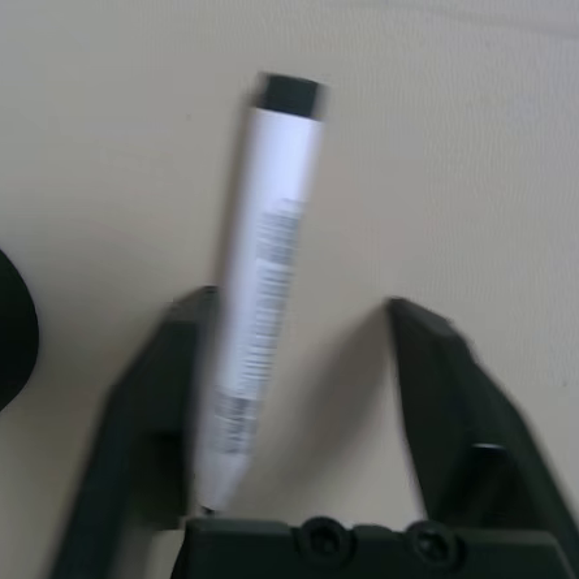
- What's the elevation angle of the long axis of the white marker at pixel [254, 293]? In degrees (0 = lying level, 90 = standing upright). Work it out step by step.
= Ends: lower [211, 510]; upper [297, 78]
Axis, upper to lower (right, down, forward): x=-0.21, y=0.92, z=0.32
Up: x=-0.08, y=0.29, z=-0.95
Result: 2°
